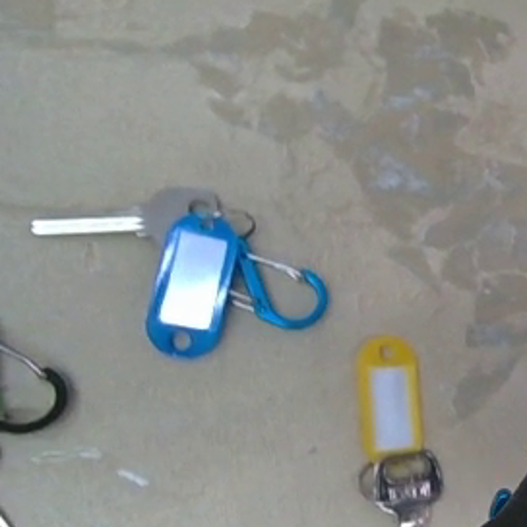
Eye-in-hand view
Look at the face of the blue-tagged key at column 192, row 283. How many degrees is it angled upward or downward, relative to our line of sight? Up by 2°.
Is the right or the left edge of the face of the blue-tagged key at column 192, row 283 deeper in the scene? Left.
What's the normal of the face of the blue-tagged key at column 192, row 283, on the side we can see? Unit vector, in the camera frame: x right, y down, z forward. [-0.12, -0.06, -0.99]
